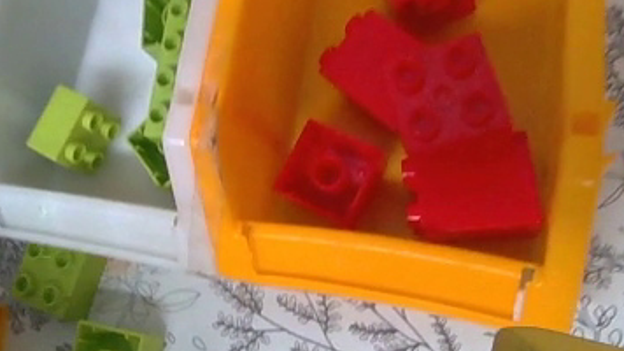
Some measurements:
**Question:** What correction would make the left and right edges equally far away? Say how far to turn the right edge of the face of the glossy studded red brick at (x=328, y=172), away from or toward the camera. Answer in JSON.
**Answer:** {"turn": "away", "degrees": 4}

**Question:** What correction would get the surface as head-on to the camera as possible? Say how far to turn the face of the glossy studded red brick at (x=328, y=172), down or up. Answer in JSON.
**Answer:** {"turn": "down", "degrees": 2}

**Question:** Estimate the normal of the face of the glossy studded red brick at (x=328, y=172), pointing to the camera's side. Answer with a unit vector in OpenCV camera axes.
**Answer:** [-0.10, -0.04, -0.99]

